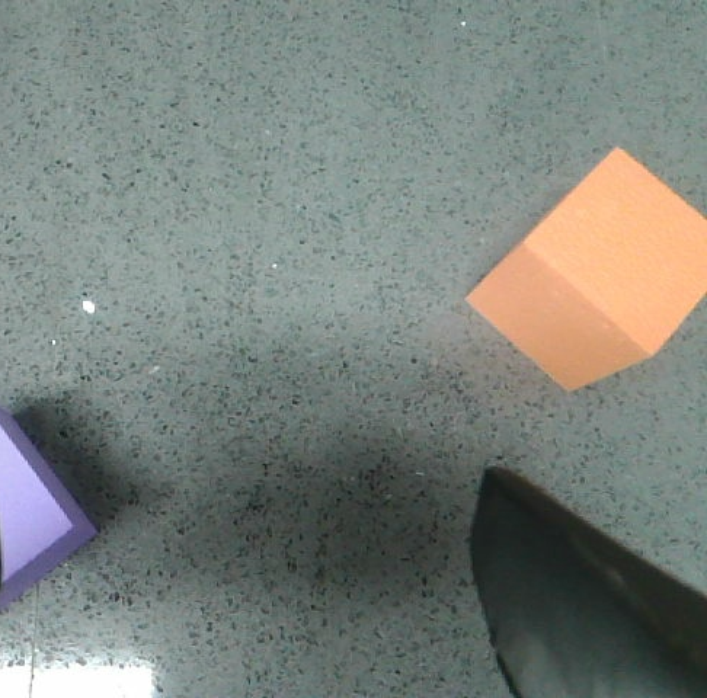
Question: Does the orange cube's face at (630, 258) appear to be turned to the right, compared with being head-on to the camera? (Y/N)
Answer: Y

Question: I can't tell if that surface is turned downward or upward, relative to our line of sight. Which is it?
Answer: Up

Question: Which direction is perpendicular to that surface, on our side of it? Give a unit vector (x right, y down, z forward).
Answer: x=0.21, y=-0.26, z=-0.94

